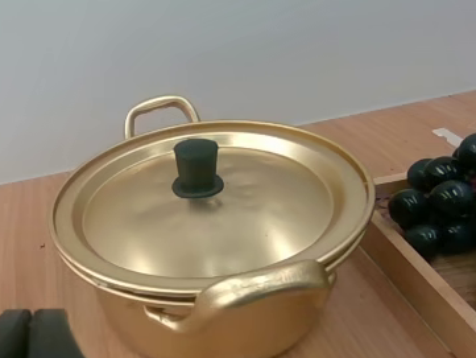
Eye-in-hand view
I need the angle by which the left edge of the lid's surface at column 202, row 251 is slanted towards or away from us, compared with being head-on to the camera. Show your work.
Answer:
Normal (right, down, forward): (-0.04, -0.86, -0.50)
Result: away by 6°
